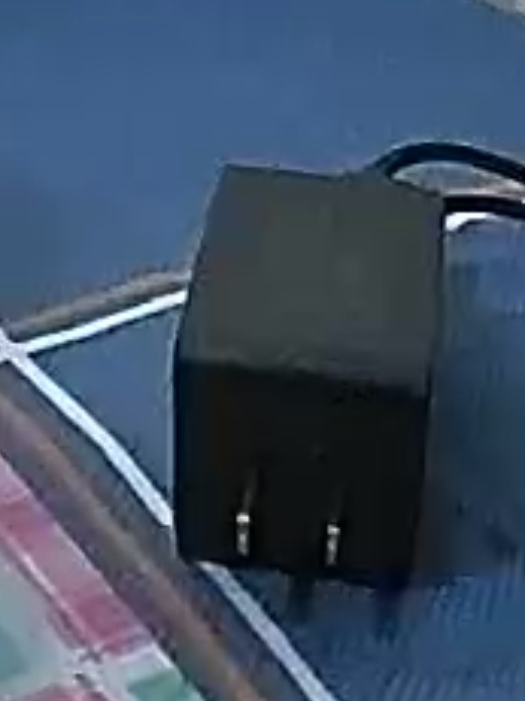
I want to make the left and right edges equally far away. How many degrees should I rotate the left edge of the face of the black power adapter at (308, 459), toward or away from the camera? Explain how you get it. Normal (right, down, forward): (-0.08, 0.49, -0.87)
Result: Turn it 4 deg toward the camera
